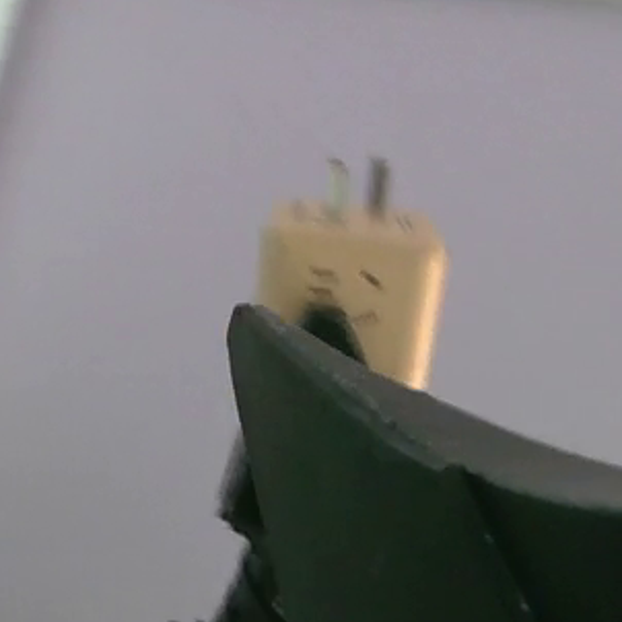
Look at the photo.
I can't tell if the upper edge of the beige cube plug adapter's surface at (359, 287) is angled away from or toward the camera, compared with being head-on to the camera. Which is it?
Toward
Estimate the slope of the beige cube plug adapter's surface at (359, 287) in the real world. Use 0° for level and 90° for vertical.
90°
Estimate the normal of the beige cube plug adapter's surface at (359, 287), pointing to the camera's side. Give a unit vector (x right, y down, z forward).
x=-0.03, y=0.24, z=-0.97
